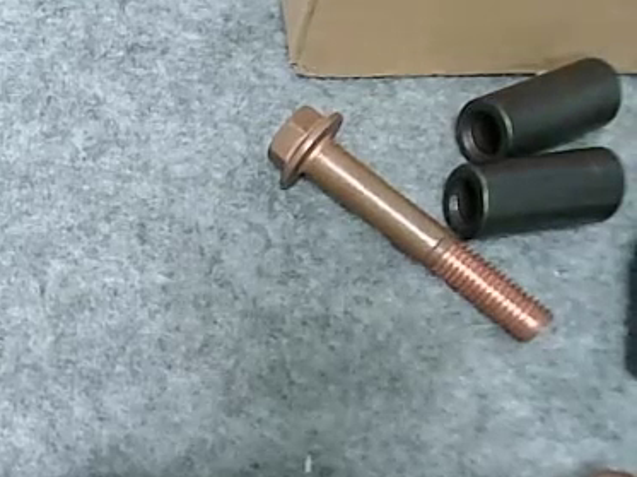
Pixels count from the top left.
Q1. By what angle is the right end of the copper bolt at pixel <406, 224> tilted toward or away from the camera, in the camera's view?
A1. Toward by 4°

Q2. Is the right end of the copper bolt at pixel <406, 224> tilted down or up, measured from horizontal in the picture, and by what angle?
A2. Down by 38°

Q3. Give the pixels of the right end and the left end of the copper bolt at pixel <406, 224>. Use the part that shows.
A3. <541, 329> and <281, 127>

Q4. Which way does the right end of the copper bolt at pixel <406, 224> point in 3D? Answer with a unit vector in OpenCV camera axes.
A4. x=0.76, y=0.64, z=-0.13

